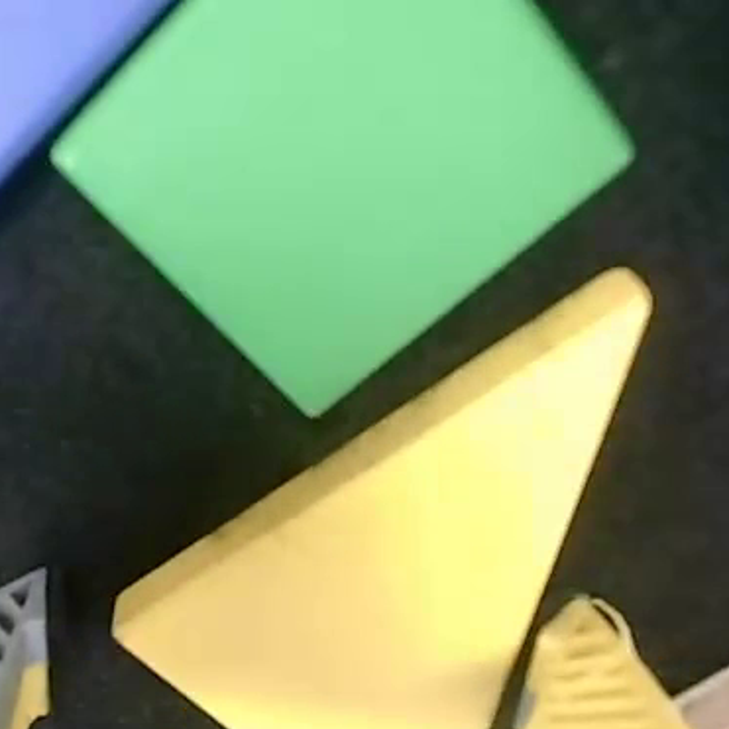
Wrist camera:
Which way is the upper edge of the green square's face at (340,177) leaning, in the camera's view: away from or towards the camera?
Towards
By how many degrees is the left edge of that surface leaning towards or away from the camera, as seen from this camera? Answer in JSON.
{"direction": "towards", "degrees": 9}
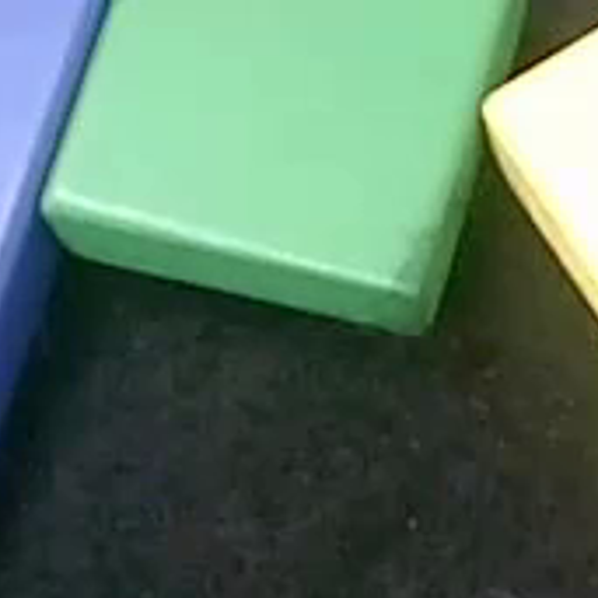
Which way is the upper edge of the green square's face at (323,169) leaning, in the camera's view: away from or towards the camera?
Away
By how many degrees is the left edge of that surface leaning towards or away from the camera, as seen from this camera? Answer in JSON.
{"direction": "away", "degrees": 10}
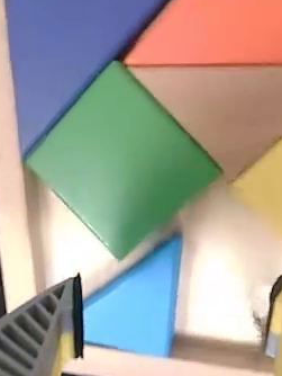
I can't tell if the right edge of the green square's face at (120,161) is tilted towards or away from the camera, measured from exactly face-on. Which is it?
Towards
